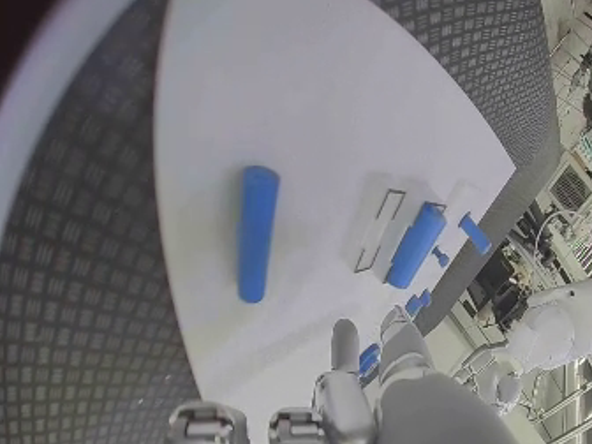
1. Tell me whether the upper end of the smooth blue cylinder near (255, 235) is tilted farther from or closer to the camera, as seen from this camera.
closer
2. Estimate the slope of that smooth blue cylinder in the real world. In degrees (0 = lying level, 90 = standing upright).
5°
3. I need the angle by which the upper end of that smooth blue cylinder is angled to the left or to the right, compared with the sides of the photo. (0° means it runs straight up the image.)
right by 6°
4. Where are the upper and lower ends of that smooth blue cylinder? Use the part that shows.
(264, 167) and (250, 302)
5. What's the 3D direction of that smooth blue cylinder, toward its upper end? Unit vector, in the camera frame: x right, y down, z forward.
(0.21, -0.89, -0.40)
